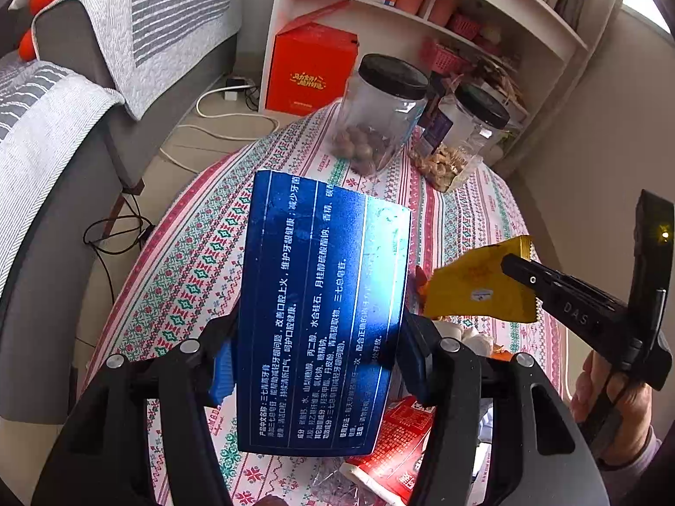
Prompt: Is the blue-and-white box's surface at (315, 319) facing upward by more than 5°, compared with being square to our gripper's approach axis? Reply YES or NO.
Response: YES

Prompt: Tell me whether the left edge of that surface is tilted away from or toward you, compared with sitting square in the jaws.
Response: toward me

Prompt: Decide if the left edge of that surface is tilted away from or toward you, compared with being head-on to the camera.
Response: toward me

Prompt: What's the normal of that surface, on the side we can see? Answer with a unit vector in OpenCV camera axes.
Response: (0.29, 0.00, -0.96)

